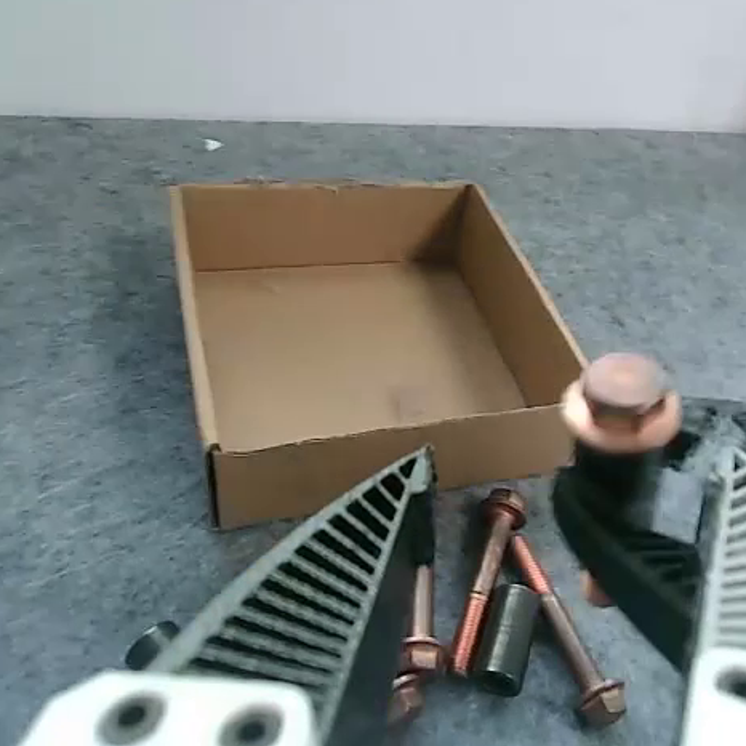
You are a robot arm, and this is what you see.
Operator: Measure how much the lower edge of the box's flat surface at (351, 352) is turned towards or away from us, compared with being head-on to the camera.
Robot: 45° towards us
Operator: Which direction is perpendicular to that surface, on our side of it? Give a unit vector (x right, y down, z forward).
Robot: x=0.10, y=-0.68, z=-0.73
